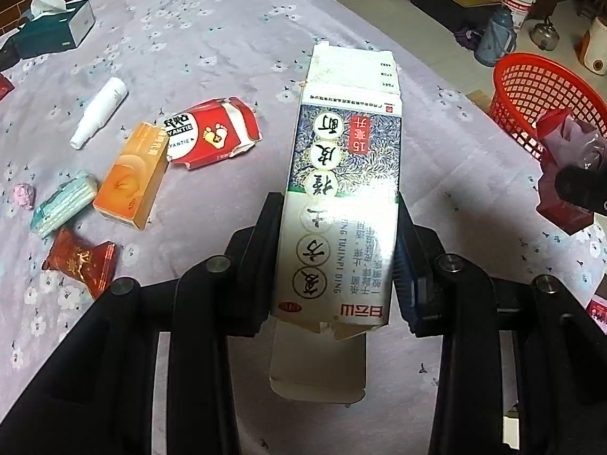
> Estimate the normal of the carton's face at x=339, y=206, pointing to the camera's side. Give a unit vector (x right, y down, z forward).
[-0.01, -0.10, -1.00]
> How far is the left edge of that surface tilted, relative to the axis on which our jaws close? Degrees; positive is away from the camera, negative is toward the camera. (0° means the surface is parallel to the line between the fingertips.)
-4
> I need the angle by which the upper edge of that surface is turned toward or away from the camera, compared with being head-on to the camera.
Away from the camera by 9 deg.
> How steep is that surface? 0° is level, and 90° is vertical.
19 deg.
